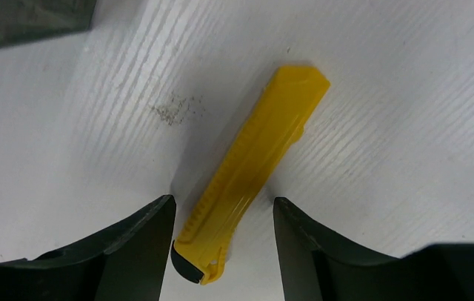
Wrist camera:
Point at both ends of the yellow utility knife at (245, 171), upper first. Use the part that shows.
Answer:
(307, 63) and (183, 276)
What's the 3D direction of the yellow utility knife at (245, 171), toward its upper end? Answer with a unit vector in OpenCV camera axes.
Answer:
(0.46, -0.83, -0.30)
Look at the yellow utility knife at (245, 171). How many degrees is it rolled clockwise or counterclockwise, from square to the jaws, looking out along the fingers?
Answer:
Clockwise by 30°
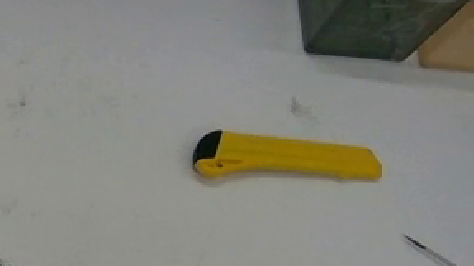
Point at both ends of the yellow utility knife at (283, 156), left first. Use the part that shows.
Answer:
(194, 150) and (383, 163)
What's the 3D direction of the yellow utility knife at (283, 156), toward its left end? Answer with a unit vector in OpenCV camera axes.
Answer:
(-0.88, -0.11, -0.47)
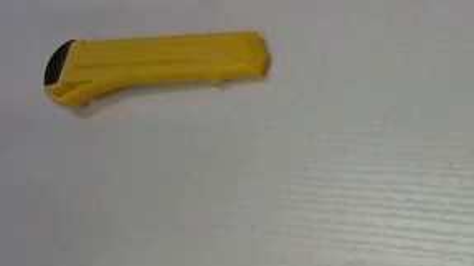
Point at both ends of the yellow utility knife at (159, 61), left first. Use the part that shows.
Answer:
(37, 72) and (267, 51)
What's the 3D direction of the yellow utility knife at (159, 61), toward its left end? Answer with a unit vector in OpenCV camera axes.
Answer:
(-0.82, 0.12, 0.55)
